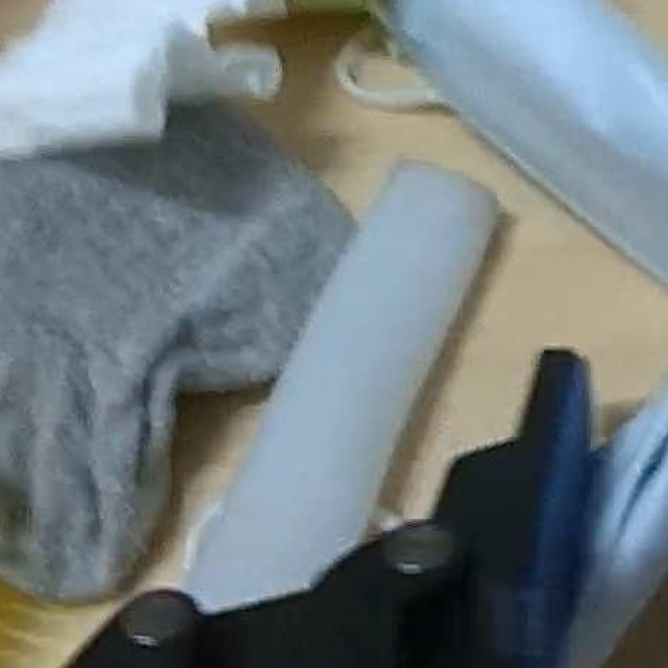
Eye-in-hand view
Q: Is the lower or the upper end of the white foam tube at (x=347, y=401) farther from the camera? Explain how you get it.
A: Ends: upper (x=461, y=173); lower (x=244, y=630)
Axis, lower to upper (right, down, forward): x=0.44, y=-0.82, z=0.37
Result: upper
